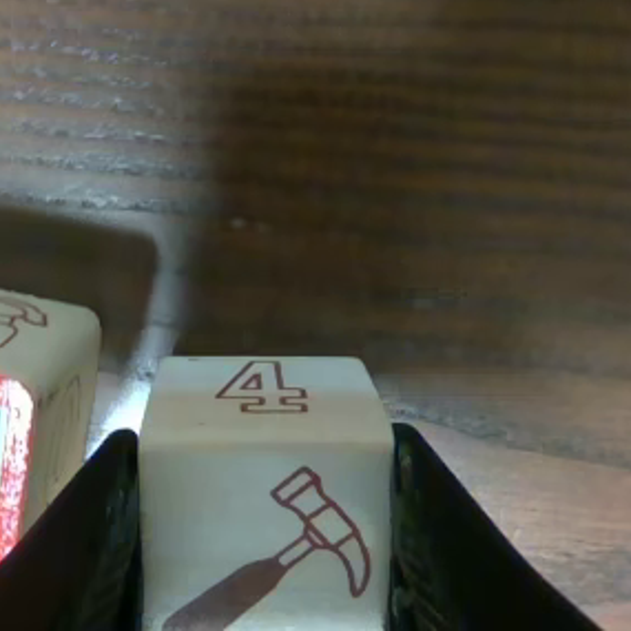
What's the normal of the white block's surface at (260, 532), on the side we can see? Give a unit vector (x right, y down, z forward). [0.08, 0.21, -0.97]
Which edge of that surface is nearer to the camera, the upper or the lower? Upper.
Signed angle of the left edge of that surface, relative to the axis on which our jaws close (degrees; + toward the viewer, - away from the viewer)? 0
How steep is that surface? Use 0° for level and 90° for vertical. 5 degrees.
